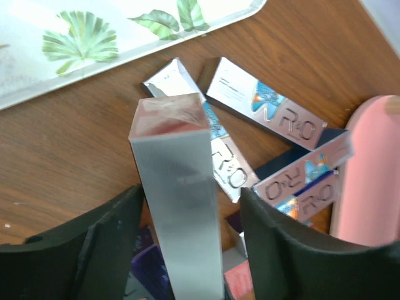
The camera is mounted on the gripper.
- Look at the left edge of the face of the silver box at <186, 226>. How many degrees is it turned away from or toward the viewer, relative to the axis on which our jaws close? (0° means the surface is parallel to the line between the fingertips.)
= 7° toward
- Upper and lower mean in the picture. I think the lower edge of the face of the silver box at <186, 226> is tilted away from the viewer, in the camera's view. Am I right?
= Yep
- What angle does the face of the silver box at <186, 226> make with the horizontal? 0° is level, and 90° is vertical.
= 24°
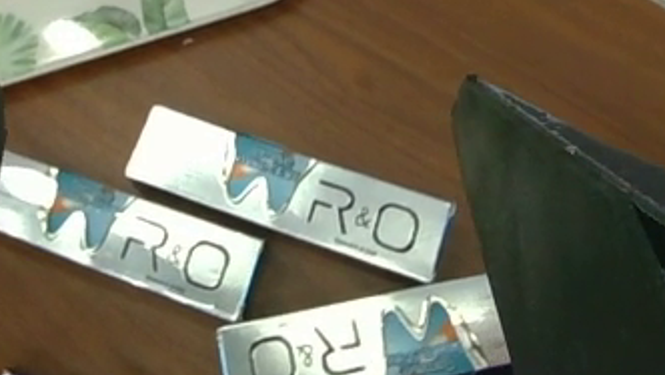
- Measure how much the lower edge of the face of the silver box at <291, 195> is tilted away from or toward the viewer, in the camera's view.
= 12° toward
